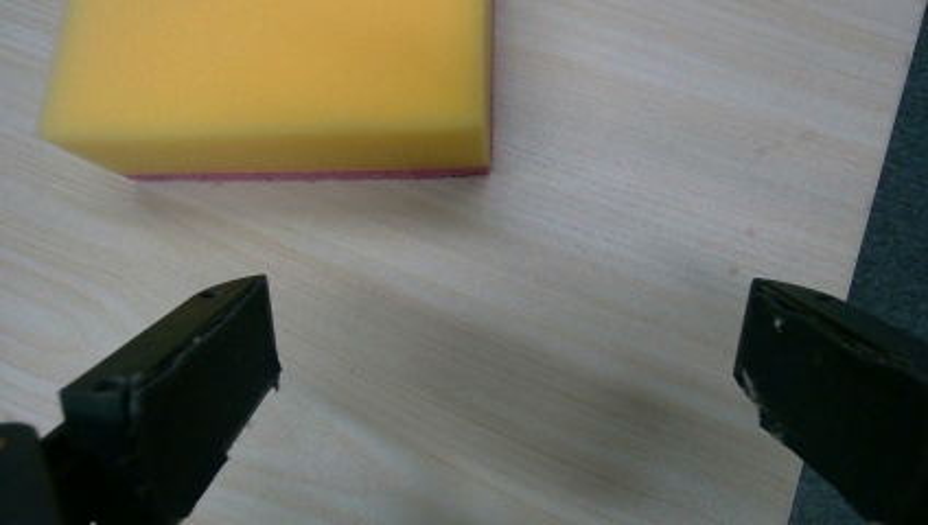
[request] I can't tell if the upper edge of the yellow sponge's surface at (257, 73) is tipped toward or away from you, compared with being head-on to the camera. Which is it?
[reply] Away
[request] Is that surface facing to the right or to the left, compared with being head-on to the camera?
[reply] Left
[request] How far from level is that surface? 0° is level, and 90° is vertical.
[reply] 0 degrees
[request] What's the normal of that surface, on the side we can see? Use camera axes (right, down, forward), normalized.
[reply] x=-0.10, y=-0.18, z=-0.98
